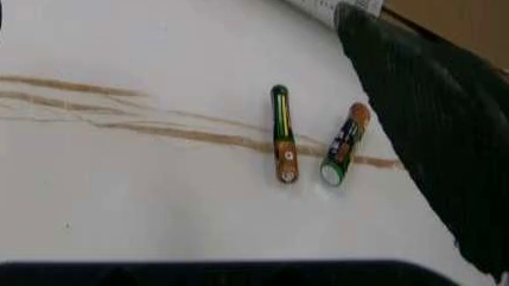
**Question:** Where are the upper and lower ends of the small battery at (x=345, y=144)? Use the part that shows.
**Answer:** (x=365, y=106) and (x=326, y=182)

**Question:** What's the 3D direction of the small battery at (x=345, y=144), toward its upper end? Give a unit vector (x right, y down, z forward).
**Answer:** x=0.53, y=-0.59, z=0.61

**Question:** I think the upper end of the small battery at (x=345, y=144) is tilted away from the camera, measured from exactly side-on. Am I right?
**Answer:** yes

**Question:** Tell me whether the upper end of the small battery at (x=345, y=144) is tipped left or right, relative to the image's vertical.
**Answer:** right

